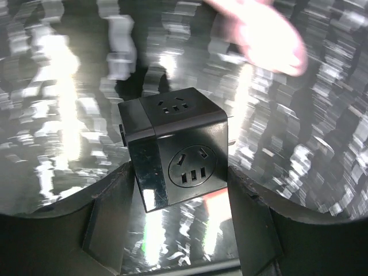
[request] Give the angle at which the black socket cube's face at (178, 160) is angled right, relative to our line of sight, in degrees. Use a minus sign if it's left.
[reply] 20
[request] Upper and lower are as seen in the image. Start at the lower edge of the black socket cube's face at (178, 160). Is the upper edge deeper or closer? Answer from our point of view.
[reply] Closer
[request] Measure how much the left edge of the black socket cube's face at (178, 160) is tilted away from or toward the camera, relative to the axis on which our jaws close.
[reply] Toward the camera by 19°
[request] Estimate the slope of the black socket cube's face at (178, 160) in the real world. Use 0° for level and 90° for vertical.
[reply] 3°
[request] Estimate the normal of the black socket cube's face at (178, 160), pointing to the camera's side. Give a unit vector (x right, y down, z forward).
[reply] (0.32, 0.42, -0.85)
